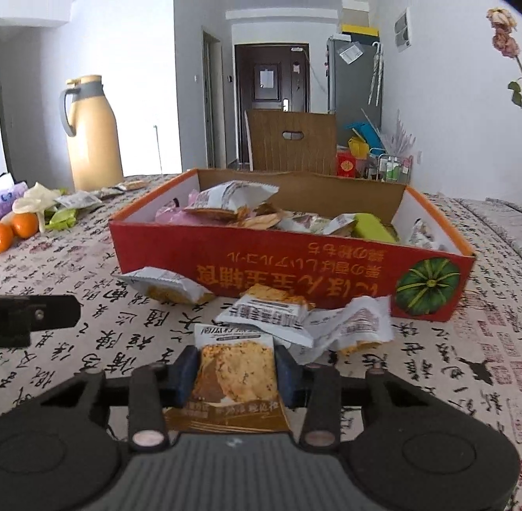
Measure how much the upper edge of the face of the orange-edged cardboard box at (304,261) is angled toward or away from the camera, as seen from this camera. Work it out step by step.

Normal (right, down, forward): x=-0.18, y=0.51, z=-0.84
Result: 32 degrees toward

